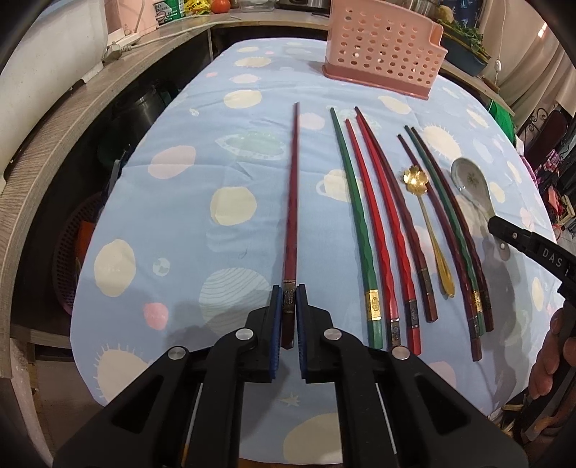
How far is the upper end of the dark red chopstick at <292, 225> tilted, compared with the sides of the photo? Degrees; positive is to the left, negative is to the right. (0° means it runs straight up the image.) -2
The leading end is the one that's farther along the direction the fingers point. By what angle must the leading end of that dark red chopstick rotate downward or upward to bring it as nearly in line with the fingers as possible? turn it 47° downward
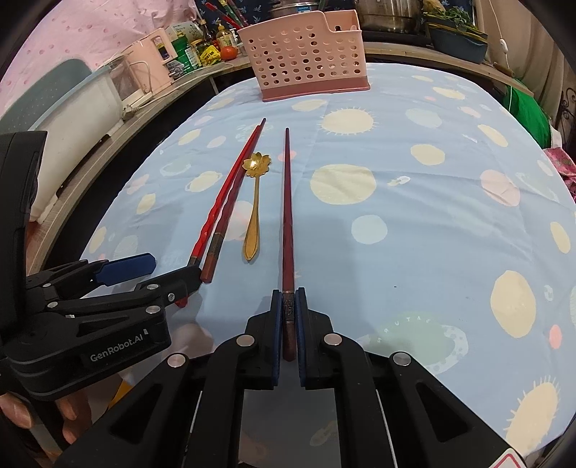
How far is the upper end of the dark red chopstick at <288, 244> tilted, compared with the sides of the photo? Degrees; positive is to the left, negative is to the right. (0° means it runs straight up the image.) 1
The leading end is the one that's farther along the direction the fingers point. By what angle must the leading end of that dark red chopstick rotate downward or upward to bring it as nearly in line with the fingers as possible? turn it 39° downward
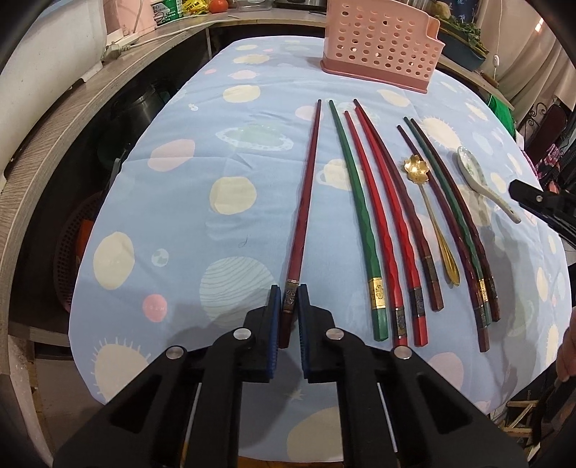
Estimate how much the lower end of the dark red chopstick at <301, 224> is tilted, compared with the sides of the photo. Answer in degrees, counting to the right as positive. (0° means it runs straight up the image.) -9
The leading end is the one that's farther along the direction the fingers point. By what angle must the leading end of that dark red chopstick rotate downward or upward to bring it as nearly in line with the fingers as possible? turn it 49° downward
